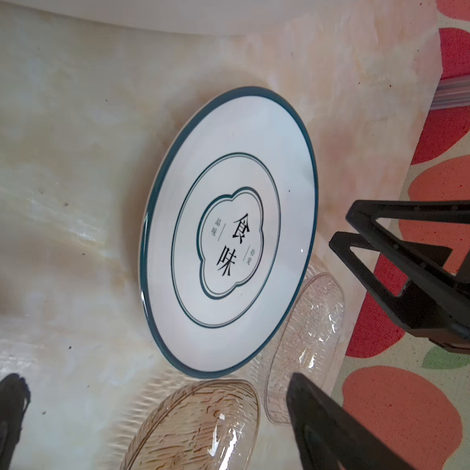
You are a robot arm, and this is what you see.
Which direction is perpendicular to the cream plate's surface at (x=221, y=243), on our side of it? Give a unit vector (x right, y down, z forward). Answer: [0.79, 0.20, -0.58]
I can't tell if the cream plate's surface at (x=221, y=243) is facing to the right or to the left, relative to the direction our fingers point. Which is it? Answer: to the right
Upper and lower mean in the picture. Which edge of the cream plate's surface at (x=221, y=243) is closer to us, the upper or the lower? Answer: the upper edge
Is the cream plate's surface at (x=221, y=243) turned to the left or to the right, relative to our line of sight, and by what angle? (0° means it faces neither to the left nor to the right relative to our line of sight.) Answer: 51 deg to the right
